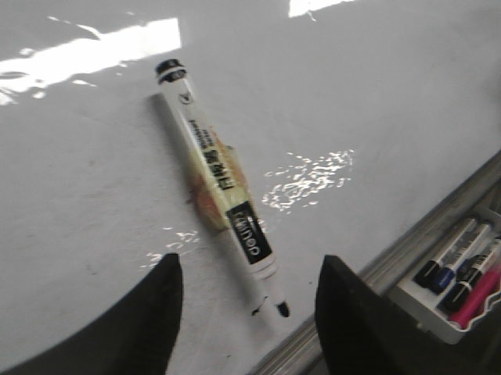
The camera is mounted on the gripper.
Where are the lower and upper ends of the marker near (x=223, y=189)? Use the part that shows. (x=287, y=316) and (x=160, y=63)
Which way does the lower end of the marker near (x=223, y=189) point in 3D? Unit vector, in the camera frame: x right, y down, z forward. [0.45, 0.89, 0.03]
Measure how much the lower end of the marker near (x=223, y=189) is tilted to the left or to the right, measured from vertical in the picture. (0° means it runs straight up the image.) 26 deg to the right
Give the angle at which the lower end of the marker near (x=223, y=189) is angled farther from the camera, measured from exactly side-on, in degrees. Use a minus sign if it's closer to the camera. 1
